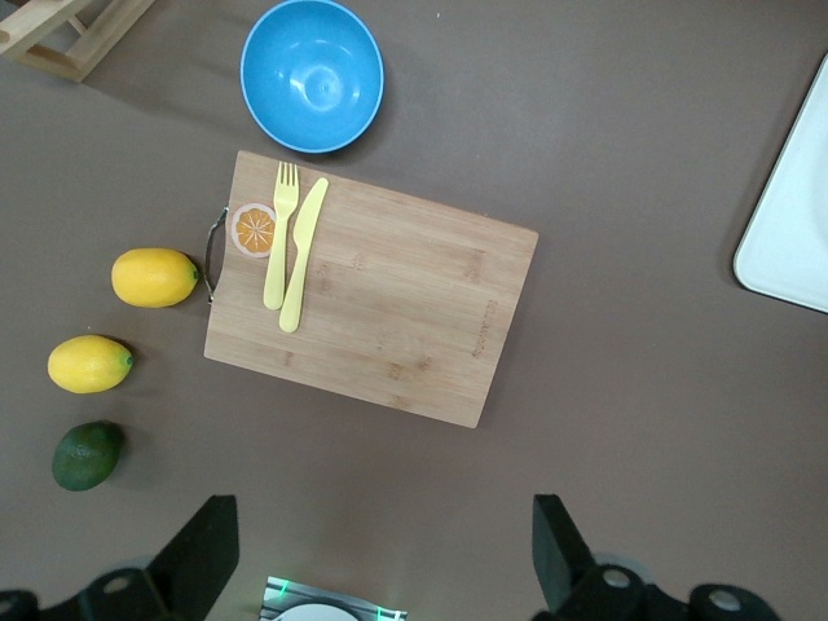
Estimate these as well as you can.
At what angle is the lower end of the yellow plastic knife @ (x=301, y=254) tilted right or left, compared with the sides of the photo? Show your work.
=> Ends: lower (x=288, y=332); upper (x=315, y=175)
Result: left by 10°
